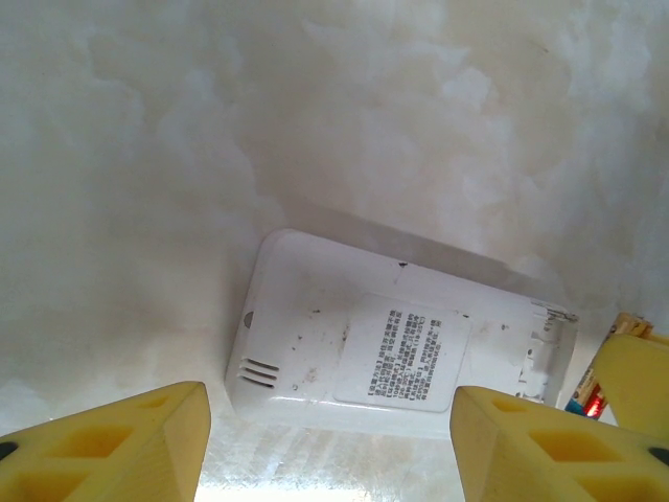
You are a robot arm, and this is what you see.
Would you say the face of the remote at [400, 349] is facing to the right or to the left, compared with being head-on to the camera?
Right.
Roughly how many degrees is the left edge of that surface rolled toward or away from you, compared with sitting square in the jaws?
Toward by 22 degrees.
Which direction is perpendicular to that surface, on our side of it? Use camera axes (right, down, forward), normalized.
x=0.39, y=0.06, z=-0.92
